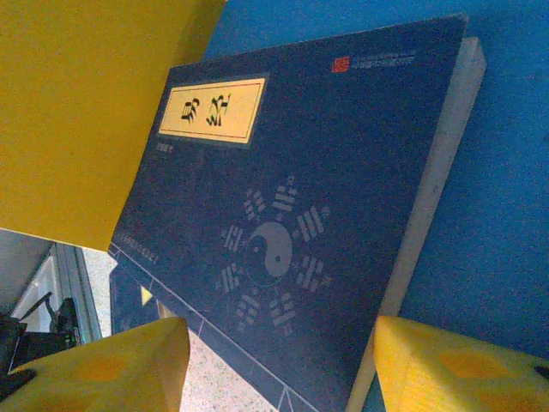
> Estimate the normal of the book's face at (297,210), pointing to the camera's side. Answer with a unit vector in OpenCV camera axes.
[-0.68, -0.23, -0.69]
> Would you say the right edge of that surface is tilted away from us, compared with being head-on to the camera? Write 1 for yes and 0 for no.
0
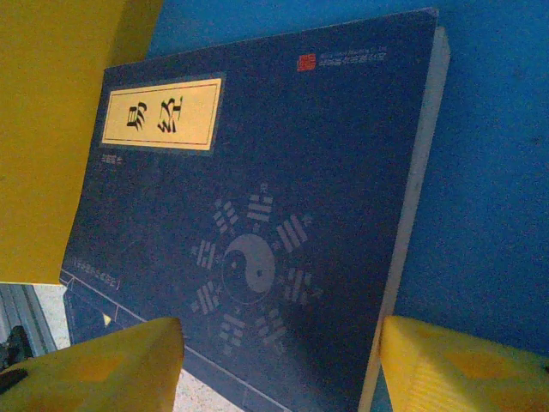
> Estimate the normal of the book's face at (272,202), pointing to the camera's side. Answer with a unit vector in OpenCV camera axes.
[-0.59, -0.13, -0.79]
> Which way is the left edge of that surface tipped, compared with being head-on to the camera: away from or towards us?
Away
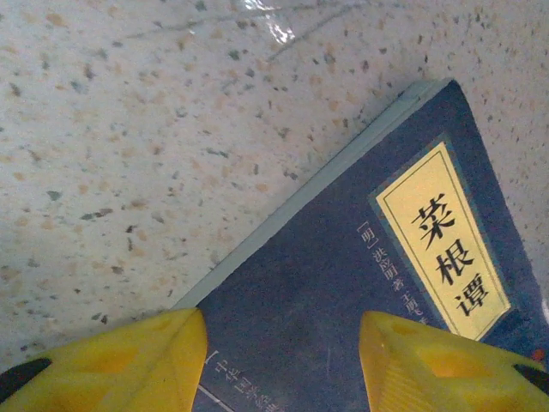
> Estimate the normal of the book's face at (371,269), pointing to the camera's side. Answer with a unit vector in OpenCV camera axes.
[0.38, 0.23, -0.90]
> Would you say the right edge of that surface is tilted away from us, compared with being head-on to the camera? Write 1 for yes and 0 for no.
1
